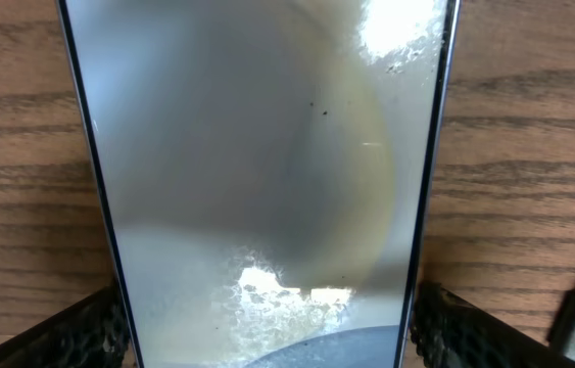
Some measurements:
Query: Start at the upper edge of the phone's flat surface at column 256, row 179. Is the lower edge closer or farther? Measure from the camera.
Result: farther
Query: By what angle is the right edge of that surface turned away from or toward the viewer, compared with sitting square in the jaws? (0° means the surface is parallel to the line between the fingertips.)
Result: toward by 1°
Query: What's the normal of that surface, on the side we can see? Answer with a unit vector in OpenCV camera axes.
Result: [0.01, 0.32, -0.95]
